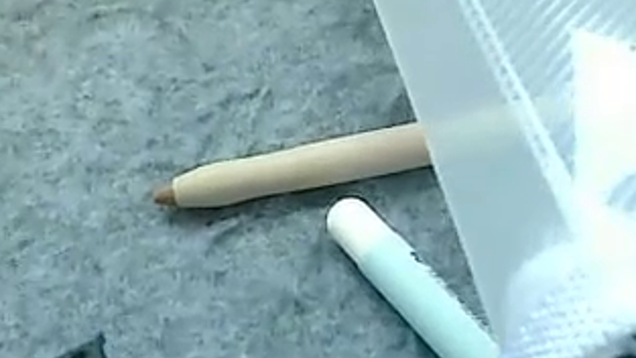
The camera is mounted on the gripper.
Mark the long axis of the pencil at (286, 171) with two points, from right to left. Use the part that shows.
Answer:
(427, 143) and (154, 198)
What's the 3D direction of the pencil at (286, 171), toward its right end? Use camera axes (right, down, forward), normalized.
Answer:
[0.98, -0.19, 0.02]
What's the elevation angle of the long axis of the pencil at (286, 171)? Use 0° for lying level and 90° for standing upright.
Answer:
0°
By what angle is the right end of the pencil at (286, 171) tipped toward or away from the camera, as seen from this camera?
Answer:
0°
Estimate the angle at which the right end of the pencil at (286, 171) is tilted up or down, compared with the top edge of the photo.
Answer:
11° up
